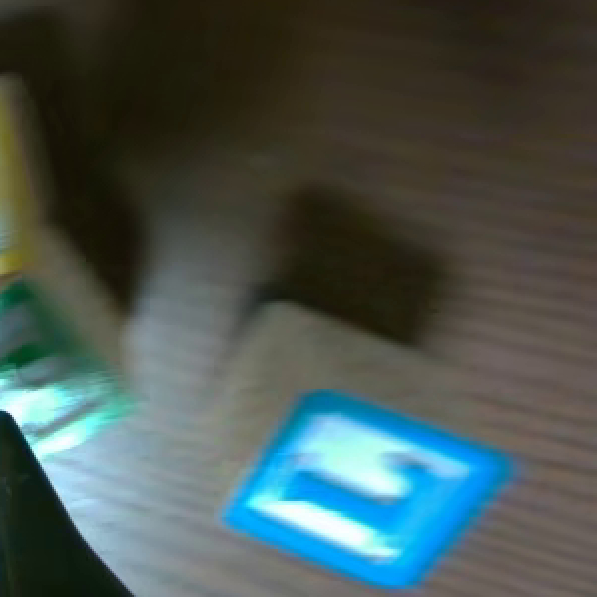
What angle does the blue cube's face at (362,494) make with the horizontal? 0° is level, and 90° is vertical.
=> 2°
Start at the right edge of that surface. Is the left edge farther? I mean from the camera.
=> No
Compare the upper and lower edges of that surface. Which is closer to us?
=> The upper edge
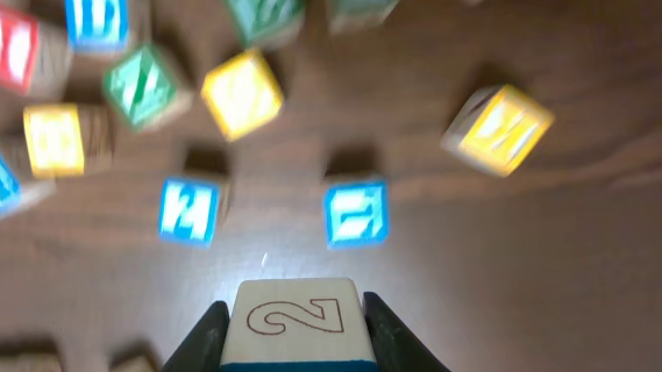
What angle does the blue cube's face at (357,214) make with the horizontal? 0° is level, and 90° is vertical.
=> 1°
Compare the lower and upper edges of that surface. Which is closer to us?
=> The upper edge
